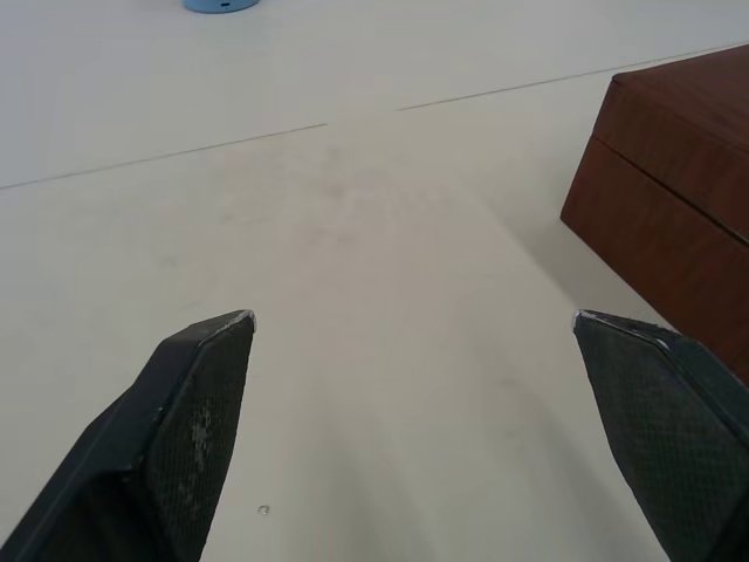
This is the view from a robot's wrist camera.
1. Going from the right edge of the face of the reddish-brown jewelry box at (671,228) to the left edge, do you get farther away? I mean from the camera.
Yes.
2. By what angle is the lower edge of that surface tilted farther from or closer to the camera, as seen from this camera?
Farther from the camera by 17 degrees.
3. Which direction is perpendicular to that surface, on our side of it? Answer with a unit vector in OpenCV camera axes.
x=-0.91, y=0.28, z=-0.29
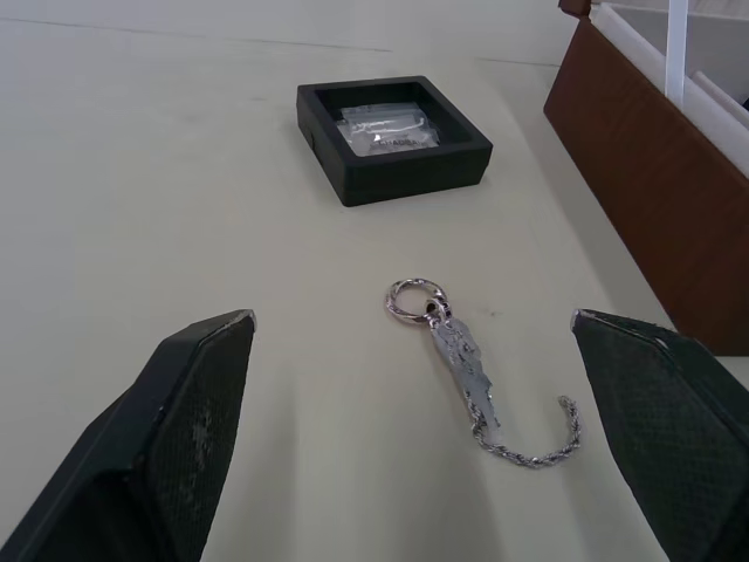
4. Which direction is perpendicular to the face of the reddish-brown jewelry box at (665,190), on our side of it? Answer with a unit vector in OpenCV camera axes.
x=-0.99, y=-0.03, z=-0.09
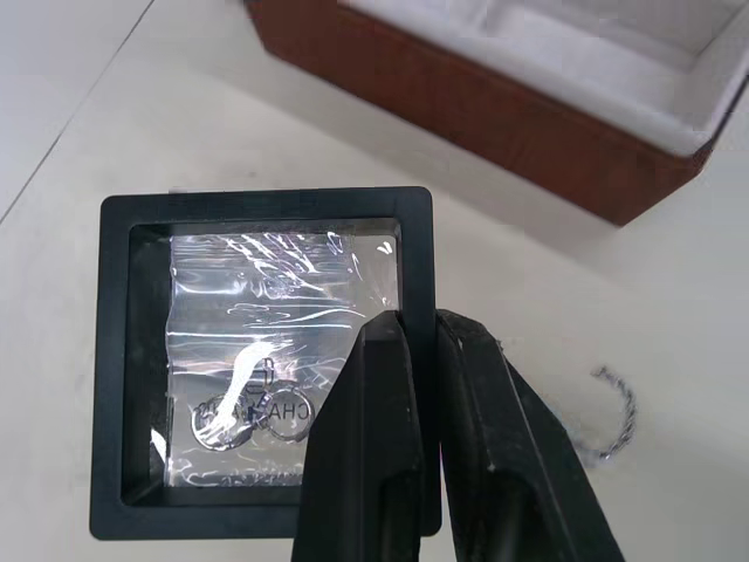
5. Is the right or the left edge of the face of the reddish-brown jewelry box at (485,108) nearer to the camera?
The right edge.
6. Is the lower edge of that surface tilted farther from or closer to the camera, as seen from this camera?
Farther from the camera.
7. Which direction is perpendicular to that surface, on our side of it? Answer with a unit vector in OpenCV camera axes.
x=-0.51, y=0.85, z=-0.11
